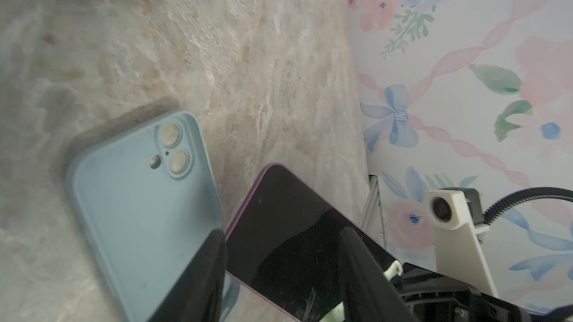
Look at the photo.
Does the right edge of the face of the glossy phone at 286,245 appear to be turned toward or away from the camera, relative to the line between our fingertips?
away

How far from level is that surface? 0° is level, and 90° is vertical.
36 degrees

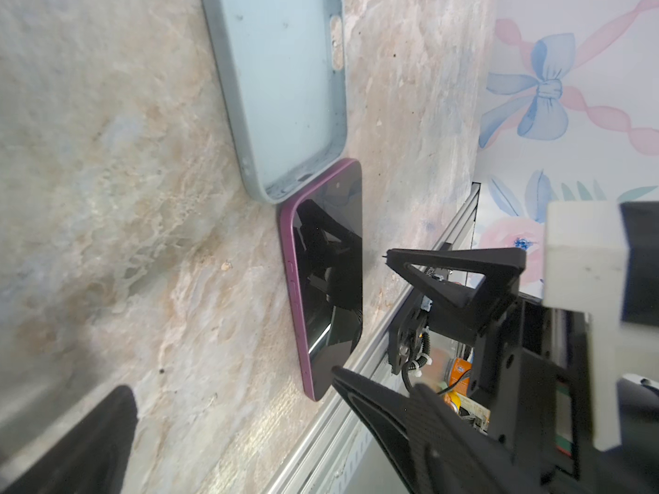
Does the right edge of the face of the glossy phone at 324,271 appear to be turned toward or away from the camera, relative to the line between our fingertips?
away

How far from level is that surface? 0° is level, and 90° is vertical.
1 degree

